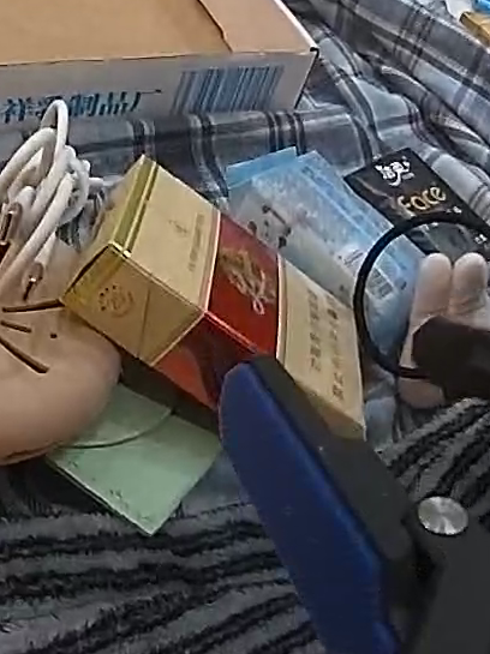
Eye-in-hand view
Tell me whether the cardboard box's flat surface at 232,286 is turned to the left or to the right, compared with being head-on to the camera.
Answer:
right
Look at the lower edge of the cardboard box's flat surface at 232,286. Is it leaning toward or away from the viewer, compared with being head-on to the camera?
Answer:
toward
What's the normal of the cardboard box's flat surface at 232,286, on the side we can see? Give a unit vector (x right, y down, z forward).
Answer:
[0.65, -0.60, -0.47]
